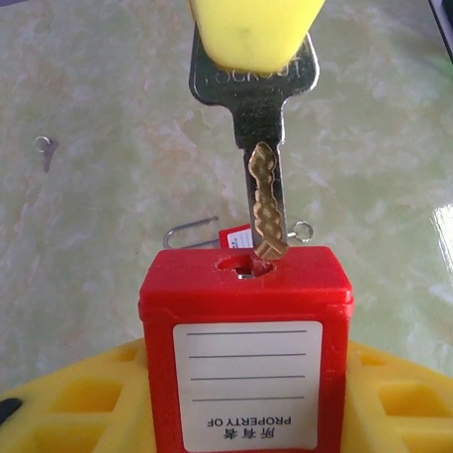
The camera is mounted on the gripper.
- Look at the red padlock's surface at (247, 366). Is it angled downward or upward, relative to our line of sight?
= down
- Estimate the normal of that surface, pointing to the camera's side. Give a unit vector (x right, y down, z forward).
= x=-0.04, y=0.31, z=-0.95
